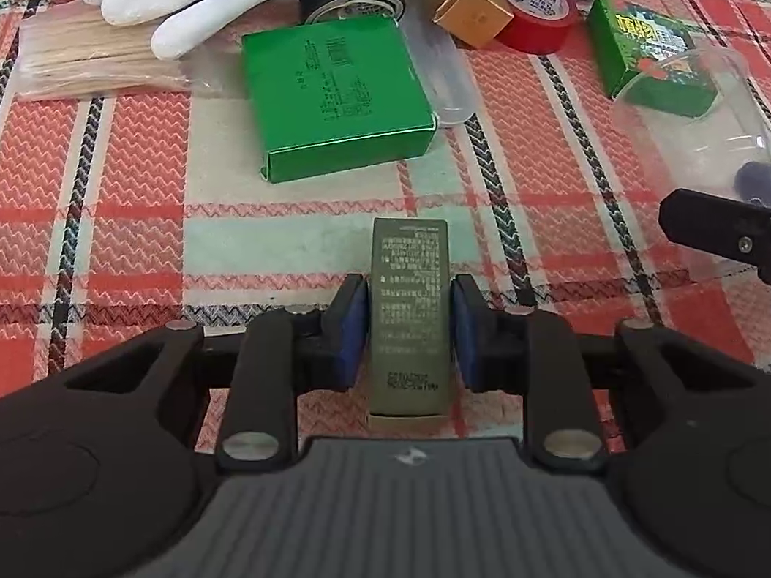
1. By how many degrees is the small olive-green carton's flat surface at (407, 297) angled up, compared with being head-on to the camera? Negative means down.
26
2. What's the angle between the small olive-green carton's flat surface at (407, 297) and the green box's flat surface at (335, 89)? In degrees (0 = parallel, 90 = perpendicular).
10°
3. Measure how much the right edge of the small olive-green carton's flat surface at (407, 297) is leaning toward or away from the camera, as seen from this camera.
away from the camera by 3°
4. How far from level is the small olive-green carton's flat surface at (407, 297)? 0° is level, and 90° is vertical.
9°
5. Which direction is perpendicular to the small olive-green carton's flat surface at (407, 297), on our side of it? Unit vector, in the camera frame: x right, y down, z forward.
(0.02, -0.46, -0.89)
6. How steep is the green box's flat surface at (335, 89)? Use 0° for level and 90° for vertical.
4°
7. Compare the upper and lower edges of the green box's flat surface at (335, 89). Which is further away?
the upper edge
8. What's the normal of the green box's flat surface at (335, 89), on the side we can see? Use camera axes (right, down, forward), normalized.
(0.13, -0.32, -0.94)
